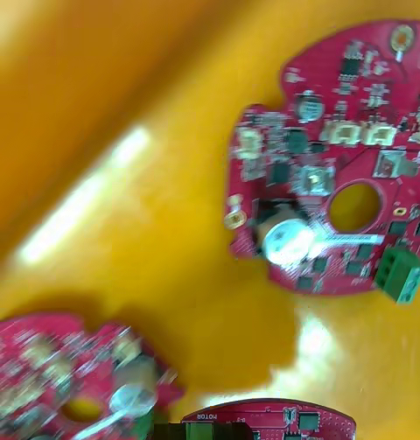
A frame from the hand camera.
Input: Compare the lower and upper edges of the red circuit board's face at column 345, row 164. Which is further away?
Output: The lower edge
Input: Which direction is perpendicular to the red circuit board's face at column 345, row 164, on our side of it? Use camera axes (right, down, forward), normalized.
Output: (0.06, 0.38, -0.92)
